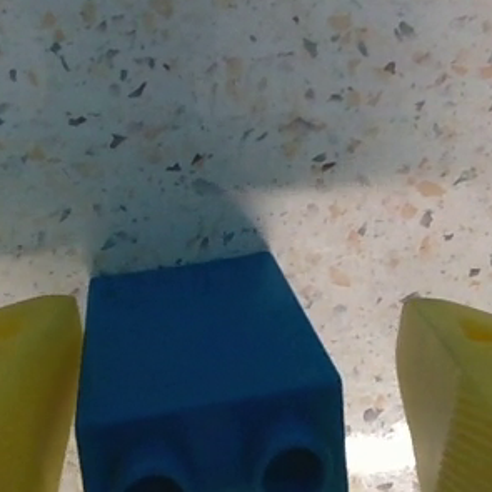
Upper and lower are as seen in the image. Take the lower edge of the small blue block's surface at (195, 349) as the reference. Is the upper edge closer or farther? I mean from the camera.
Farther
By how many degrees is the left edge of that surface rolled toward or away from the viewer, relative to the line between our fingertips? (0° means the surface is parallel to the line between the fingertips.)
4 deg away
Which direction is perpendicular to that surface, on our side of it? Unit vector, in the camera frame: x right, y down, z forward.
x=-0.06, y=-0.91, z=-0.41
